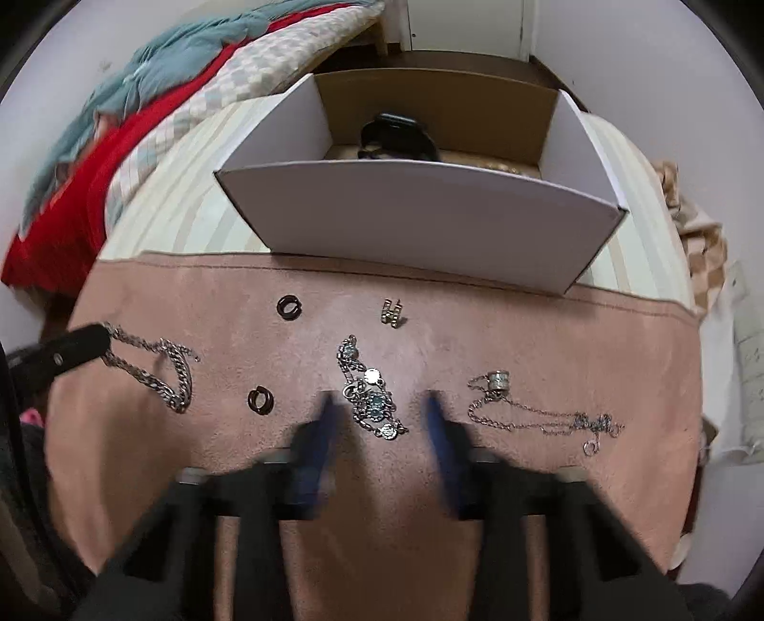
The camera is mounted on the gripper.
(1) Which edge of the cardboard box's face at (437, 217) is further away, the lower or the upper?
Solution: Lower
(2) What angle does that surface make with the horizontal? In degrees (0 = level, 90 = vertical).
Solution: 90°
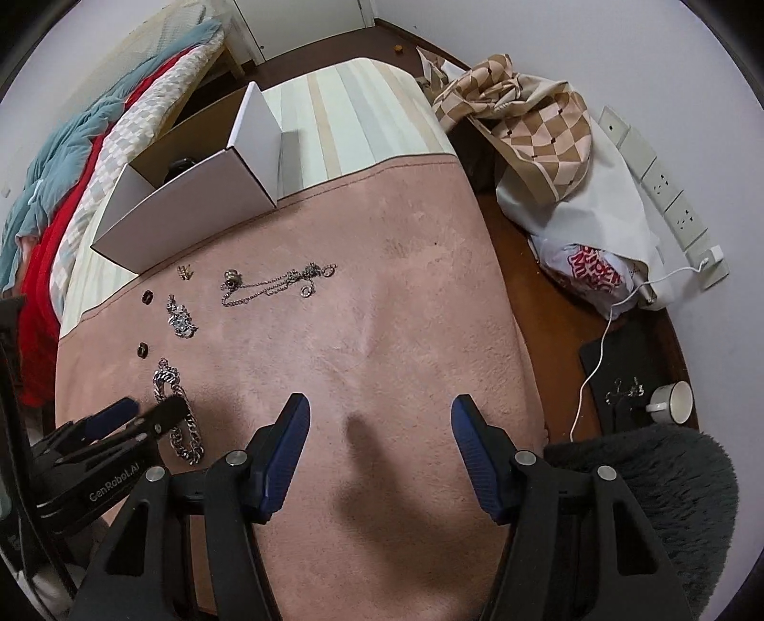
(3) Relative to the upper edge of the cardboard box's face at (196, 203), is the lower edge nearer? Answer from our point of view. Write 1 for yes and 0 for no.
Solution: 0
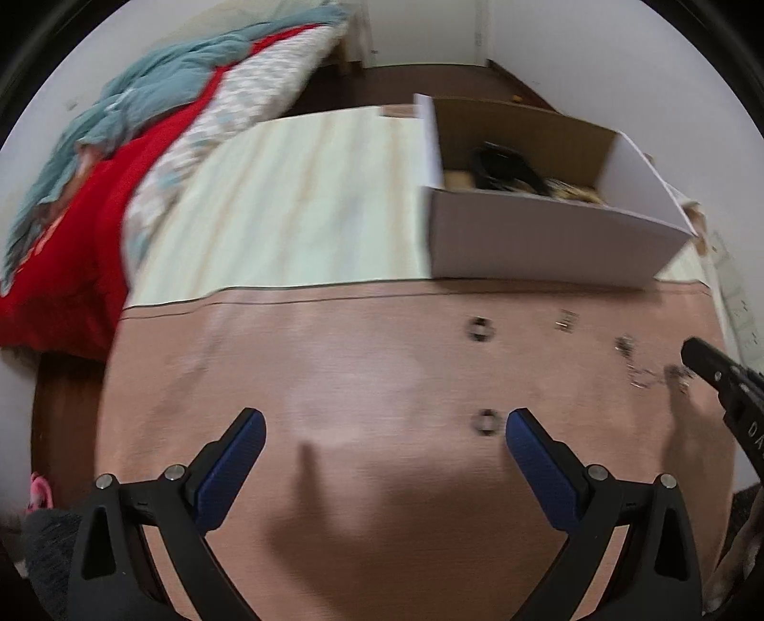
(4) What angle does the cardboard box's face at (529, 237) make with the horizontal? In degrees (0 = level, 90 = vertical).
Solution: 90°
